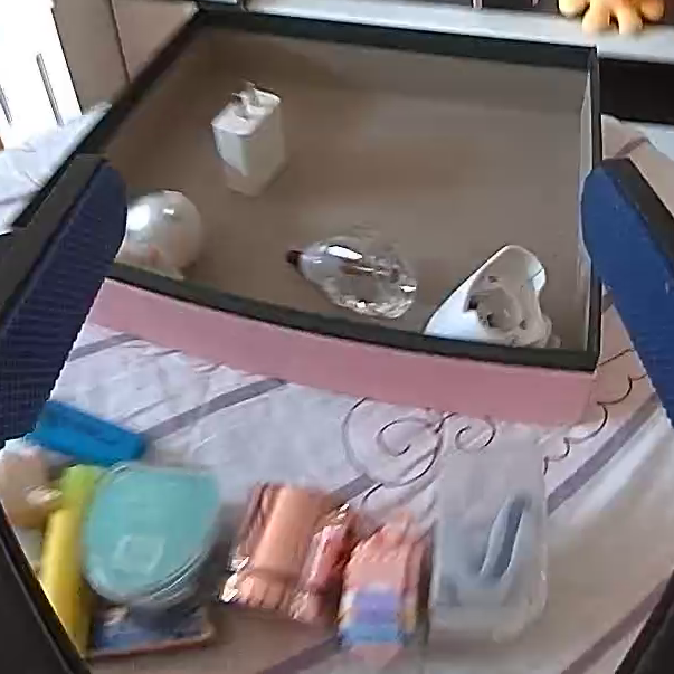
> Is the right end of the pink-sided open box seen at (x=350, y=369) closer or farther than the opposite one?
Closer.
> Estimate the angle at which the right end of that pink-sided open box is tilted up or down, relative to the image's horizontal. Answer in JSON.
{"direction": "down", "degrees": 11}
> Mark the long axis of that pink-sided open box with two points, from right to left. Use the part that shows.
(x=611, y=402) and (x=95, y=299)
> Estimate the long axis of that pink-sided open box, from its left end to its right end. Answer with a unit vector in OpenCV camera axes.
[0.96, 0.20, -0.20]
